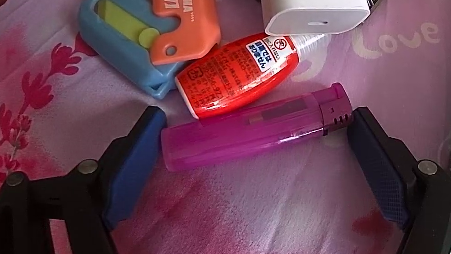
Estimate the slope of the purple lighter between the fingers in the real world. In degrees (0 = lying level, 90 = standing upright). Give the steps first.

Ends: right x=350, y=101; left x=162, y=153
Axis, left to right (right, down, forward): (0.97, -0.25, -0.06)
Up: (-0.11, -0.25, -0.96)
Result: 1°.

